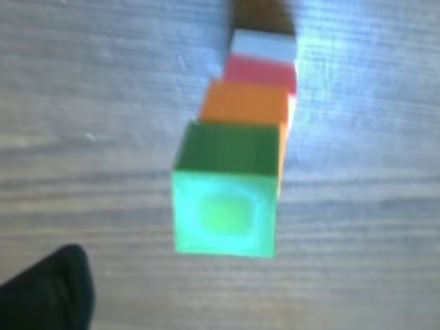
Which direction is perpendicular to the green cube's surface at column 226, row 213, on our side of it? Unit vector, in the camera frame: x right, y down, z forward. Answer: x=-0.15, y=0.51, z=-0.85
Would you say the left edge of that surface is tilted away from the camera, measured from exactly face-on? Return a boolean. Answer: True
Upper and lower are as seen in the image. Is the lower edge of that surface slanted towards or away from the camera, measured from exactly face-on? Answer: Away
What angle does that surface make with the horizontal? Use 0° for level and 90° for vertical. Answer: 3 deg
